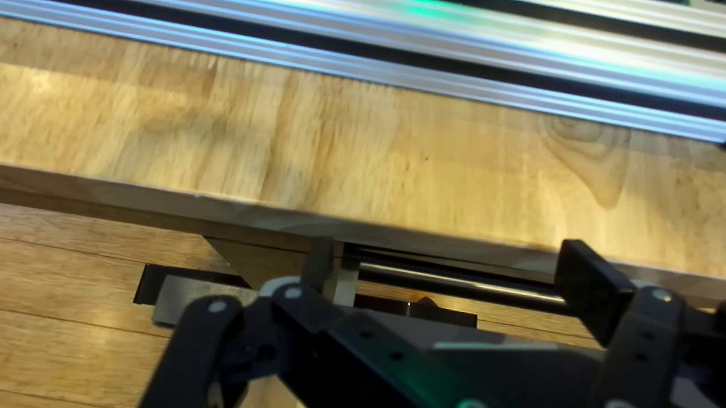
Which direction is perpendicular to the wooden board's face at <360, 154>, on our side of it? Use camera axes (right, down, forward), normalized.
(0.07, -0.37, -0.93)
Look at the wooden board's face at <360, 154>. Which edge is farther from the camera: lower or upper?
The upper edge
